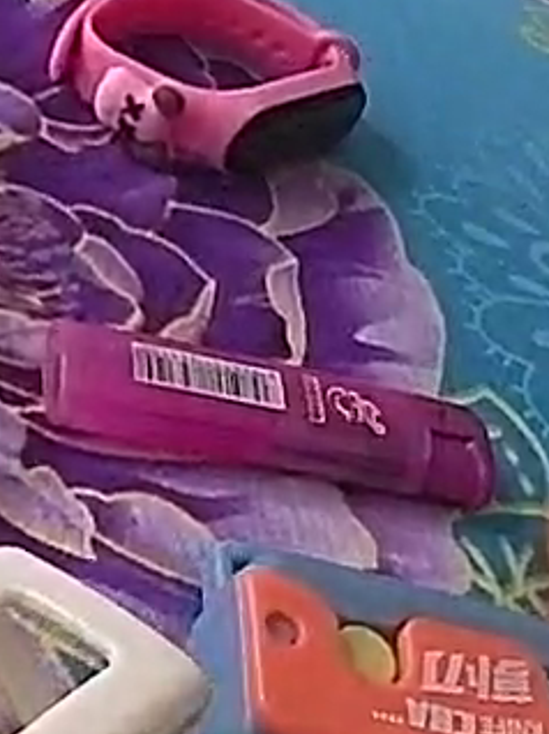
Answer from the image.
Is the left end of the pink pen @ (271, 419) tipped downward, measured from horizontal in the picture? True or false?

false

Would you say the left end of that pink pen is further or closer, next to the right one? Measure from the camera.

closer

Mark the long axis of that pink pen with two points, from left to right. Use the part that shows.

(41, 379) and (499, 465)

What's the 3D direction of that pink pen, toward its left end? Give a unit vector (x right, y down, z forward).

(-0.90, -0.17, -0.39)

